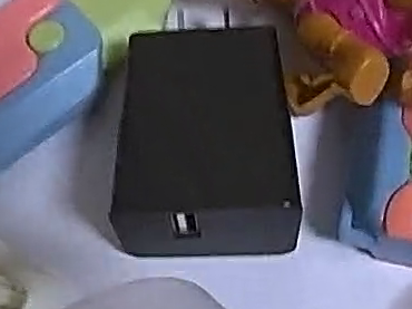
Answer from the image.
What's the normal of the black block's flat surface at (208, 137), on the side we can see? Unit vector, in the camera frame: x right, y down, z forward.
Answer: (-0.07, -0.48, -0.87)
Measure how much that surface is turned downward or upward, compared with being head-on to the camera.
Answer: 30° upward
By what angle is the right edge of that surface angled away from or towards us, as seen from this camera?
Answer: 5° towards us
